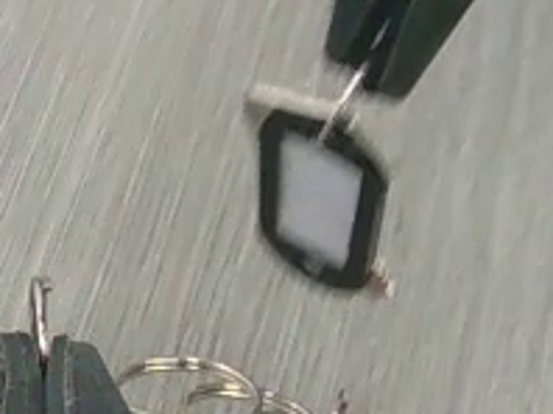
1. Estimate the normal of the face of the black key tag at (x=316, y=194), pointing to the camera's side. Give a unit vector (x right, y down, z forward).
x=-0.51, y=0.69, z=-0.51
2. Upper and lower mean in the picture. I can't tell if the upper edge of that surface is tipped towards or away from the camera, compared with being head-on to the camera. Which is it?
Towards.
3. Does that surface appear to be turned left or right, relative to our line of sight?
Left.
